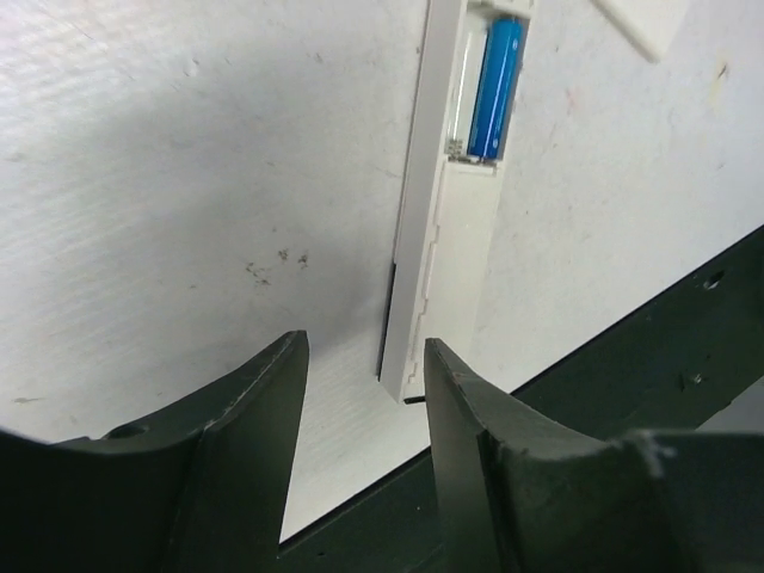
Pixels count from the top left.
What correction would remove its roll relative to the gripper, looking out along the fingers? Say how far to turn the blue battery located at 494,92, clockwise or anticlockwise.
Turn it 10° anticlockwise

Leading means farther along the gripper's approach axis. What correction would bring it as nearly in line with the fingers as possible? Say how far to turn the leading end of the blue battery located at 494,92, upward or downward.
Turn it 58° down

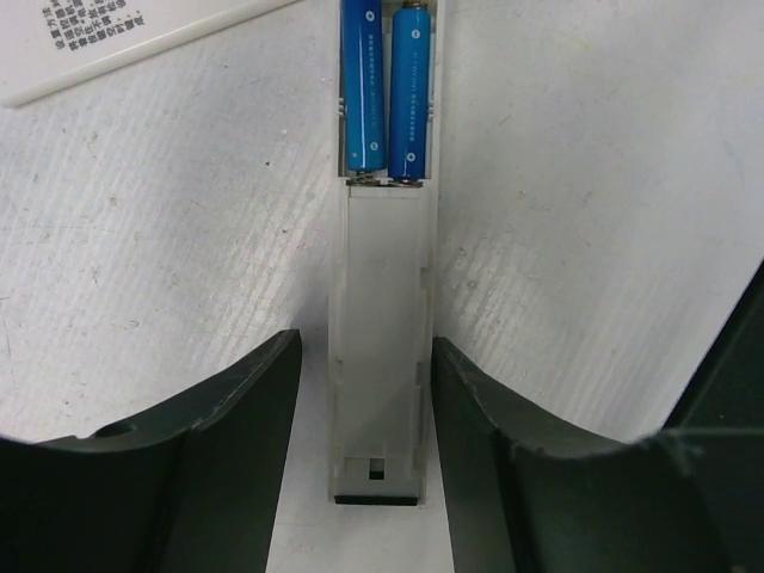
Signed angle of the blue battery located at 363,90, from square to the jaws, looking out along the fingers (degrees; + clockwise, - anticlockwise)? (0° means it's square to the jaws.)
-3

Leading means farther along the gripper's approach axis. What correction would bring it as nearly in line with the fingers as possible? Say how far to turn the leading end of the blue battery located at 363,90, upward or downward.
Turn it 47° down

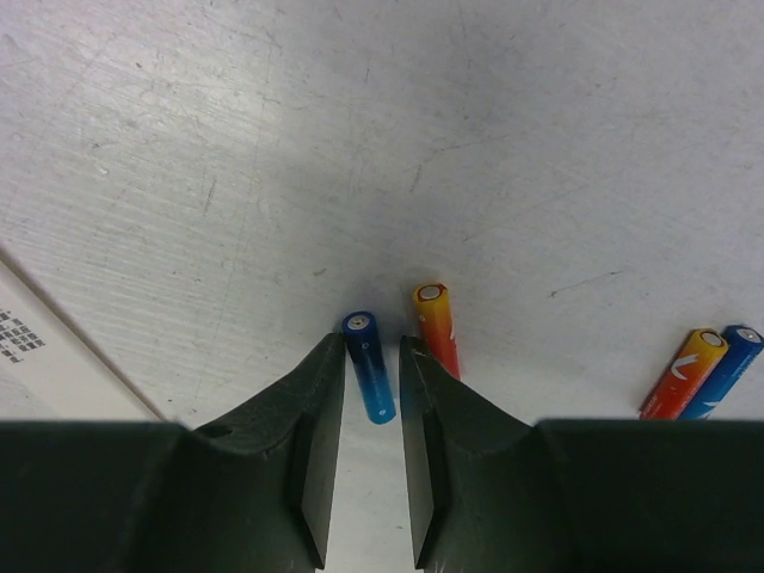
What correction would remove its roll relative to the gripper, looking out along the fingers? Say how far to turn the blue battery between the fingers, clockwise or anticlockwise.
Turn it 11° clockwise

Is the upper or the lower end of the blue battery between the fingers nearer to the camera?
Upper

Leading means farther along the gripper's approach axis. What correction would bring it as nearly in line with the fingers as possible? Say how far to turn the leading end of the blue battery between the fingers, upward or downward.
Turn it 74° down

